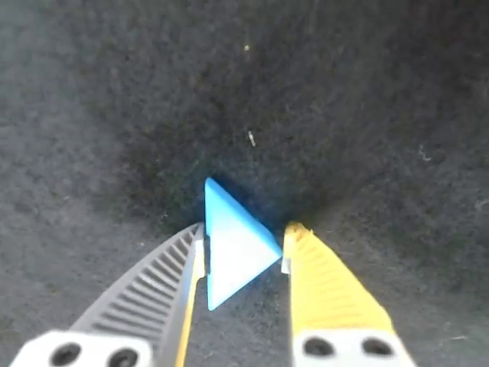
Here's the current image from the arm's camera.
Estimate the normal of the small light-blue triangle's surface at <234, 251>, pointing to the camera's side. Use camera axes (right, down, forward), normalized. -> (-0.09, 0.39, -0.92)
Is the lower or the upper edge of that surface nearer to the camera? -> Upper
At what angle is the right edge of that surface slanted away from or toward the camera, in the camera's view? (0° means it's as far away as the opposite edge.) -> Toward by 8 degrees
